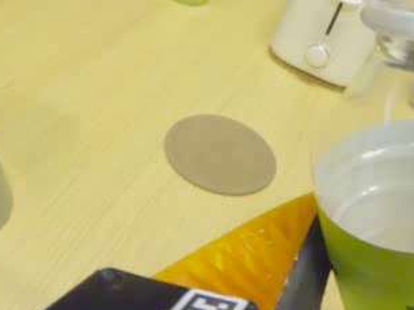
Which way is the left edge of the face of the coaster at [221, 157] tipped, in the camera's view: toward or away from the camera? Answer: Toward the camera.
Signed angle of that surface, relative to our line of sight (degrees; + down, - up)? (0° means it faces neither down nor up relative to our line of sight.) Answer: -43
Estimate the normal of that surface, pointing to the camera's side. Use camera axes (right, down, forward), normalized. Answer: (0.18, -0.67, -0.72)
